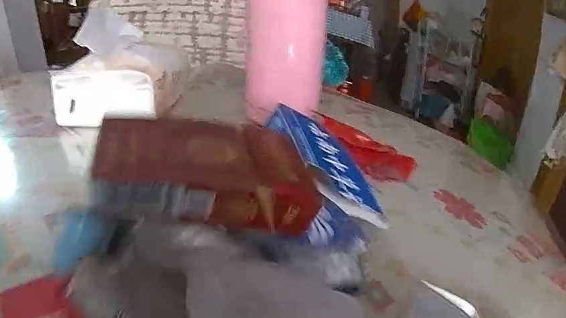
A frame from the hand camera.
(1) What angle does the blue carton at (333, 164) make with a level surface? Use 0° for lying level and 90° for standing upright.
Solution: 15 degrees.
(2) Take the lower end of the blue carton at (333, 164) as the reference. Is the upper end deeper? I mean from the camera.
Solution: Yes.
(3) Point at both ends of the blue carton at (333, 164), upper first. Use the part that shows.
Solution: (279, 105) and (381, 227)
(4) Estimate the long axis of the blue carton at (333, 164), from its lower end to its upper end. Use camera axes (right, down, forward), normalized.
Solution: x=-0.50, y=-0.64, z=0.59
